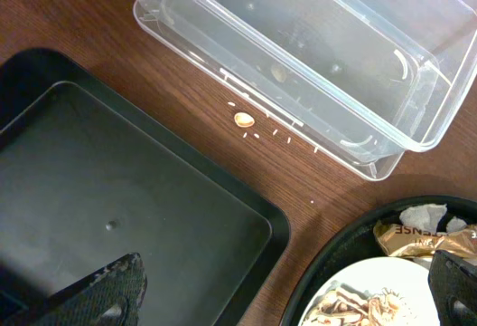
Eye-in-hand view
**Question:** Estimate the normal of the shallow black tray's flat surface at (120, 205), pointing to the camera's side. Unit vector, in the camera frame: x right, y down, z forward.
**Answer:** x=0.05, y=-0.21, z=-0.98

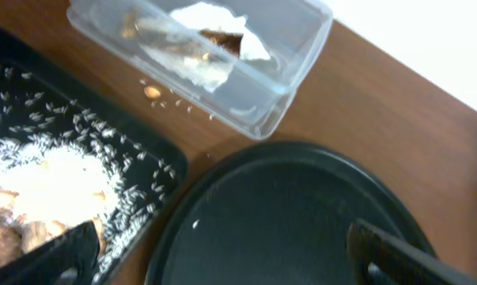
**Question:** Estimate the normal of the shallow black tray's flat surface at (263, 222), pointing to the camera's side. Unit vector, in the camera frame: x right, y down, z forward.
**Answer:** x=0.32, y=-0.39, z=-0.86

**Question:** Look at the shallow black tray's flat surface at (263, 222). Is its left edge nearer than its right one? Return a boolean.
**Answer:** True

